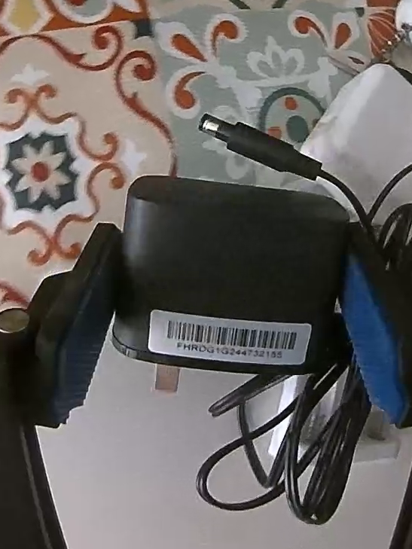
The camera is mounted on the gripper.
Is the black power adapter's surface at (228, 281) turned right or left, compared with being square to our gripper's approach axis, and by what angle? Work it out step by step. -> Normal (right, down, forward): (-0.11, 0.03, -0.99)
Fingers: (0.03, -0.57, 0.82)
Result: Left by 5°.
